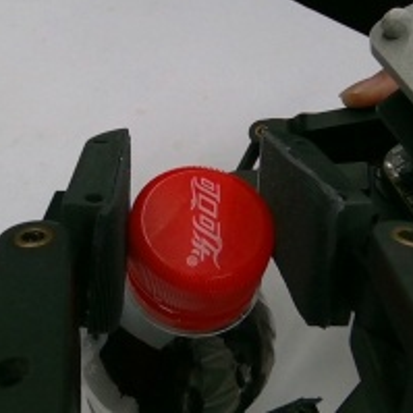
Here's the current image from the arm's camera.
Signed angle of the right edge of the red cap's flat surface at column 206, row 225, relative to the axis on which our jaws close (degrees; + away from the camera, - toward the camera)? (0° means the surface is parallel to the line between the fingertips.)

4

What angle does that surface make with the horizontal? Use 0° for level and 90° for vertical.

5°

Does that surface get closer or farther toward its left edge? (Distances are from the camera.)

Closer

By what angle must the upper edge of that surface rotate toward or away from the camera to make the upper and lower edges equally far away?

Turn it 26° toward the camera

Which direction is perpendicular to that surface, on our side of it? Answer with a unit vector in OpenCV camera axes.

(0.15, -0.48, -0.87)

